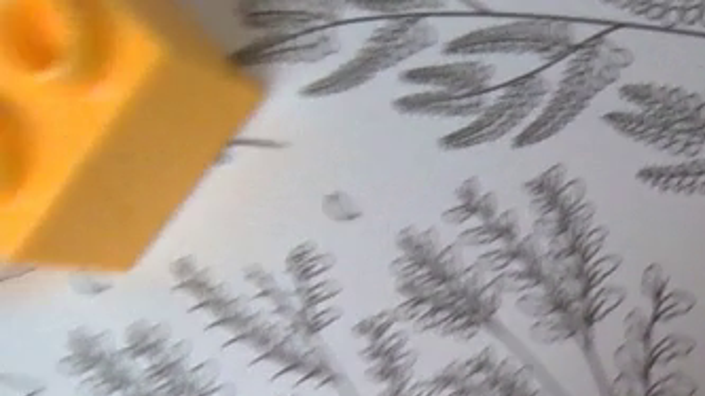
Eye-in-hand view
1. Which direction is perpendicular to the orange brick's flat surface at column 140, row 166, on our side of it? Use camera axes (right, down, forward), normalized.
(0.65, 0.65, -0.39)
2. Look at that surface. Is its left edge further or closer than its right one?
Closer
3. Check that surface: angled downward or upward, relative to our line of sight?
Downward
